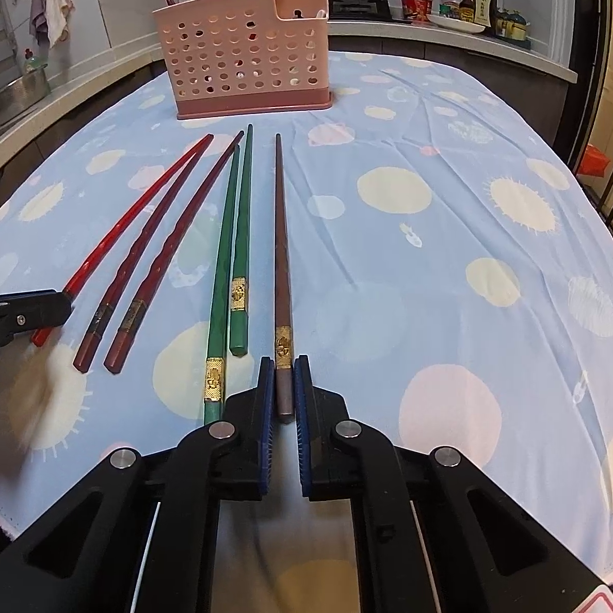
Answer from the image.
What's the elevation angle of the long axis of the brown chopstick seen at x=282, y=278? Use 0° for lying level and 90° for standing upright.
1°
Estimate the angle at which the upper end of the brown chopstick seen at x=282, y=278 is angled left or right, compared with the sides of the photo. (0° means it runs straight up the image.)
left by 2°
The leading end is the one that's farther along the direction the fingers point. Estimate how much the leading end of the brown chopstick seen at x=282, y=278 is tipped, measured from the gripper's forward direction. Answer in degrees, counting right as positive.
-2
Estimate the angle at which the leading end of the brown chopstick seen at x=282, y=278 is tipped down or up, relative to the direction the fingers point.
up by 36°
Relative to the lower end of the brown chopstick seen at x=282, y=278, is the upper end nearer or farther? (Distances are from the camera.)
farther
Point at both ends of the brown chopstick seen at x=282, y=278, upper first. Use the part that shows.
x=278, y=133 and x=286, y=422
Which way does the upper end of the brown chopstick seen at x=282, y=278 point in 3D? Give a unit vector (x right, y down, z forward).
[-0.07, -0.81, 0.59]
